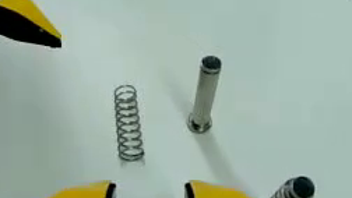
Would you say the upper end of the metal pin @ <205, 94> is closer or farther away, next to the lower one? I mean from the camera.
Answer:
closer
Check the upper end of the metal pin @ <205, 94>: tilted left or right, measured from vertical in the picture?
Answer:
right
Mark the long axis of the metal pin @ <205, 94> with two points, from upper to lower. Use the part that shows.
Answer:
<212, 56> and <197, 132>
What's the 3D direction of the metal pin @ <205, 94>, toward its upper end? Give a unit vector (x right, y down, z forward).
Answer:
[0.05, -0.62, -0.79]
